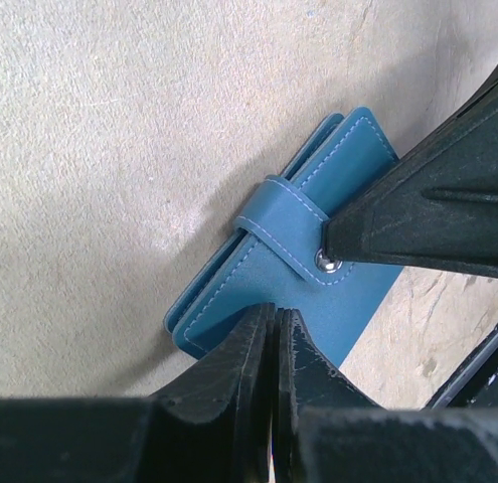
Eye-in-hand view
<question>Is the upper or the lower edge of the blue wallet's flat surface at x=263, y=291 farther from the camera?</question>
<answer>The lower edge</answer>
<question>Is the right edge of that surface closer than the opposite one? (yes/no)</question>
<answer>No</answer>
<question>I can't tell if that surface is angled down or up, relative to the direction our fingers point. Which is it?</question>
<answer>Up</answer>
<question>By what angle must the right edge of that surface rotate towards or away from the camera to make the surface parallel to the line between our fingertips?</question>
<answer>Turn it 34 degrees towards the camera</answer>
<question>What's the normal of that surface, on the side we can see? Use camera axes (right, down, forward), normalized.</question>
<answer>(0.48, 0.24, -0.84)</answer>
